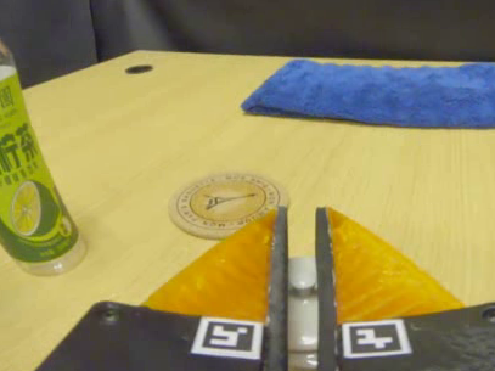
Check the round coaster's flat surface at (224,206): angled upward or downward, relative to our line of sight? Upward.
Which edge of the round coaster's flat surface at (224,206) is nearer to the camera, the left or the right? The right edge.
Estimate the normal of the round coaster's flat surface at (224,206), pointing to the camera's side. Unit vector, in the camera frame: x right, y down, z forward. (-0.15, -0.82, -0.56)
